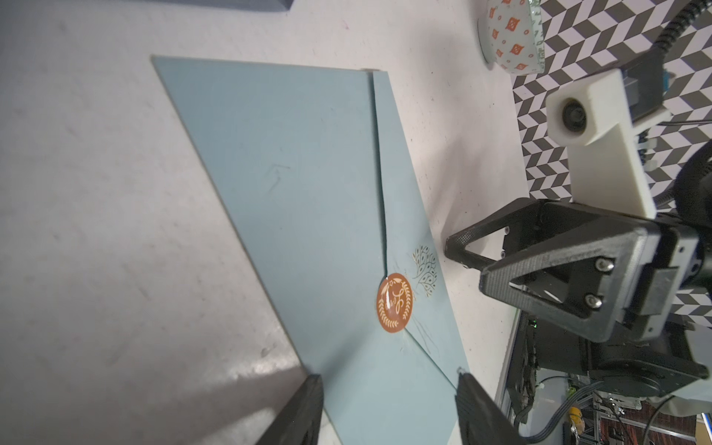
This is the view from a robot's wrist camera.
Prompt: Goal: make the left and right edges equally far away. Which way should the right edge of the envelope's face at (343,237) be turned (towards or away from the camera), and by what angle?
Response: turn it towards the camera by 40 degrees

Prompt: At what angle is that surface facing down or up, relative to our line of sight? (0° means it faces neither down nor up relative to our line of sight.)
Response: up by 3 degrees

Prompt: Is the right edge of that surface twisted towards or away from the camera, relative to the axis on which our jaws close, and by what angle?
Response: away from the camera by 48 degrees

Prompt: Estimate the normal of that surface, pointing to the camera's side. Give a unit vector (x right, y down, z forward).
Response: x=0.68, y=-0.08, z=-0.73

